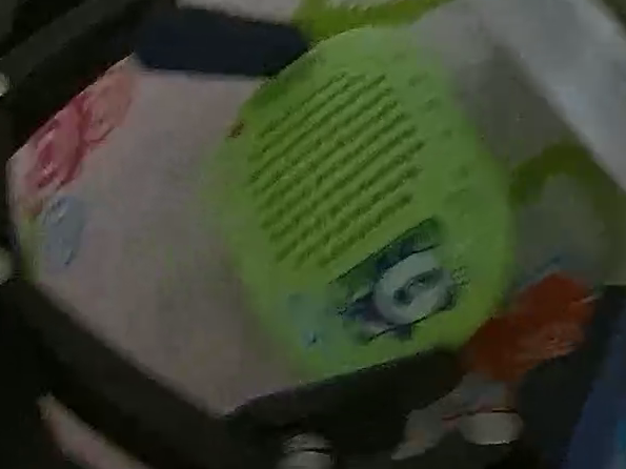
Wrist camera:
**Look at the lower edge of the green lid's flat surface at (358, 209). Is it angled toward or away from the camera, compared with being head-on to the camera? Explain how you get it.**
Normal (right, down, forward): x=-0.52, y=-0.28, z=-0.81
Result: Toward the camera.

